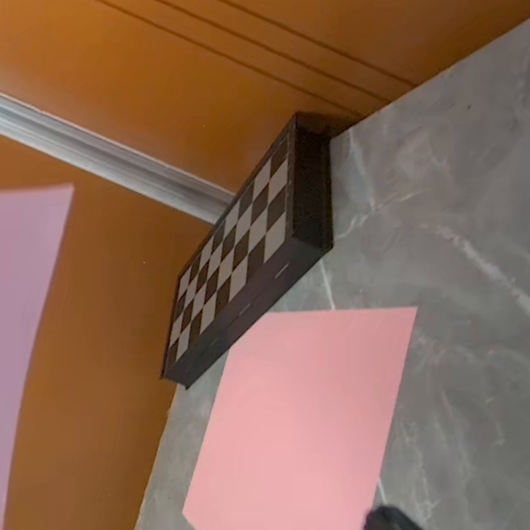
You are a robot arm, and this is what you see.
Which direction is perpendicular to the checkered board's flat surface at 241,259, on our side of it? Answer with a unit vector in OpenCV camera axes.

[-0.87, -0.35, -0.35]

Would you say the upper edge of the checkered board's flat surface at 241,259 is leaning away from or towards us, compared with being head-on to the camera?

Away from us

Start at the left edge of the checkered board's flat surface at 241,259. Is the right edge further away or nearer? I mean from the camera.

Nearer

